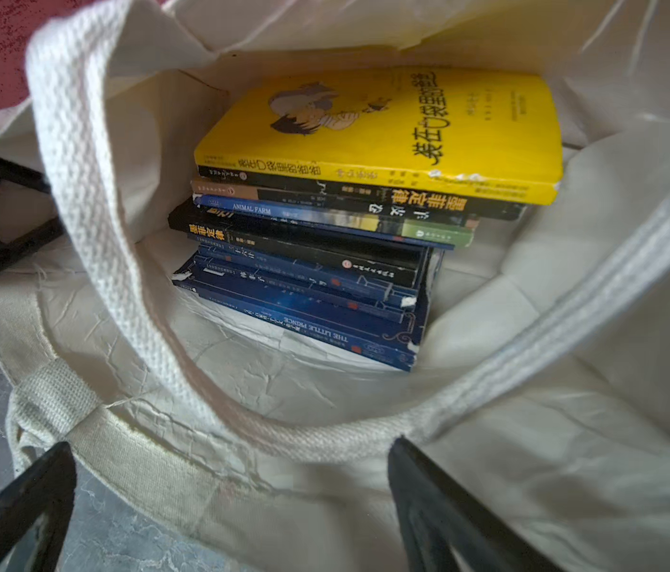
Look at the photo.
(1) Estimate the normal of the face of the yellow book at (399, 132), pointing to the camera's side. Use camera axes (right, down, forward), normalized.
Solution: x=0.06, y=-0.60, z=-0.80
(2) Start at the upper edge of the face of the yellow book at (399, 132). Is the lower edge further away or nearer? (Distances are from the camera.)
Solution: nearer
